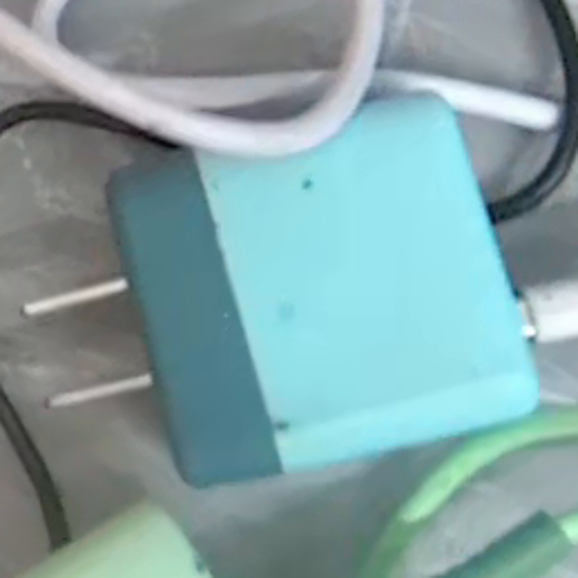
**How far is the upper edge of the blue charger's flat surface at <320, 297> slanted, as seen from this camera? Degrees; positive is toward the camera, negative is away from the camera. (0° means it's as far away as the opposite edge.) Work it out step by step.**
Normal (right, down, forward): x=0.04, y=0.00, z=-1.00
Result: 0

